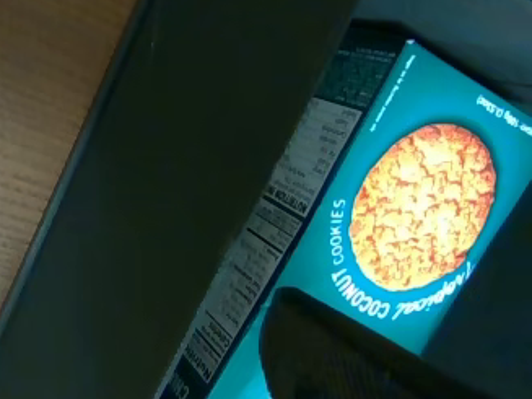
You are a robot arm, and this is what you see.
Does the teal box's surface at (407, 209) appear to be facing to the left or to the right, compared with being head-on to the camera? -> right
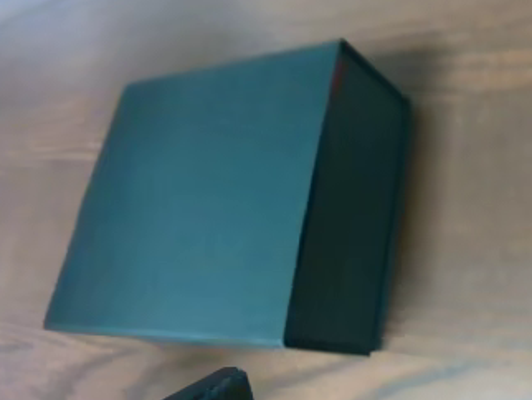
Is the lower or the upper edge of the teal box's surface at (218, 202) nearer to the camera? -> lower
